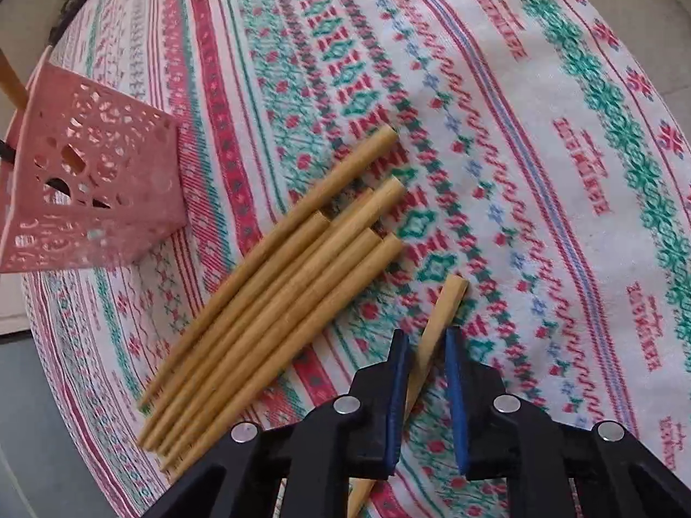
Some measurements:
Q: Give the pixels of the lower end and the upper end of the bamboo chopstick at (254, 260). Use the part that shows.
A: (140, 407) and (393, 129)
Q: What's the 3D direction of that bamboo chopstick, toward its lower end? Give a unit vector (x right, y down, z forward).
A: [-0.72, 0.64, 0.27]
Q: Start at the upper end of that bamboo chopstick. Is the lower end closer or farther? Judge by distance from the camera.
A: farther
